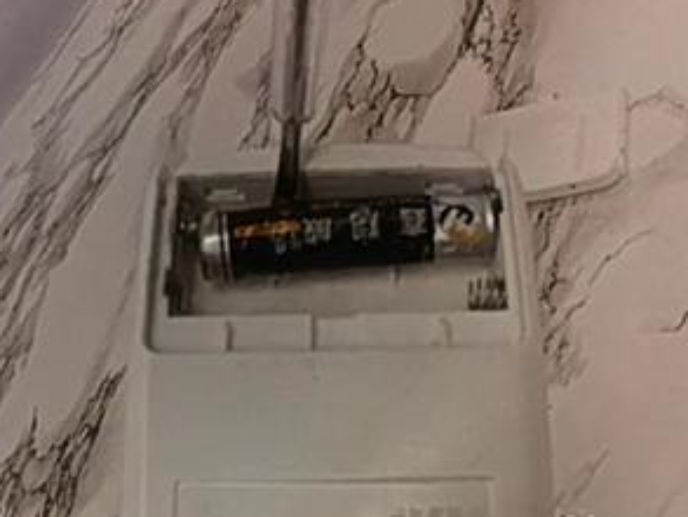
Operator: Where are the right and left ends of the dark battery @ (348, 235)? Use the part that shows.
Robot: (495, 224) and (201, 248)
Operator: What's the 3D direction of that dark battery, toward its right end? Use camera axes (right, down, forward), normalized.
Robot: x=1.00, y=-0.09, z=0.04
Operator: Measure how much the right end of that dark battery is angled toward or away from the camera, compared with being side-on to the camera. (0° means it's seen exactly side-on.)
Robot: 3° away
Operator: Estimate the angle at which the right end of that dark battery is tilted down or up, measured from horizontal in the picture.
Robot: 5° up
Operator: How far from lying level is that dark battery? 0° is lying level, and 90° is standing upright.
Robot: 34°
